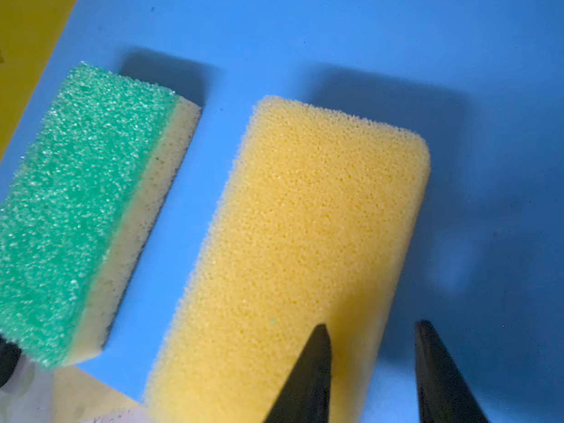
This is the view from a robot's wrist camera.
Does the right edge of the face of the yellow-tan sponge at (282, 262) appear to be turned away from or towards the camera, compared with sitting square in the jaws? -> Towards
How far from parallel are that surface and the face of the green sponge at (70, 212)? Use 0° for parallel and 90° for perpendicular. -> 1°
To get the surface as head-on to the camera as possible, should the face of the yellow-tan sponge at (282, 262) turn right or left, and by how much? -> Turn it 28° right
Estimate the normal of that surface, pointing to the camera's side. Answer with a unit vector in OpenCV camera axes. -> x=-0.47, y=-0.12, z=-0.87
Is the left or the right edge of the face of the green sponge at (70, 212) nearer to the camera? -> Right
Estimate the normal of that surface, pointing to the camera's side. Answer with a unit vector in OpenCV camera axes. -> x=-0.47, y=-0.10, z=-0.88
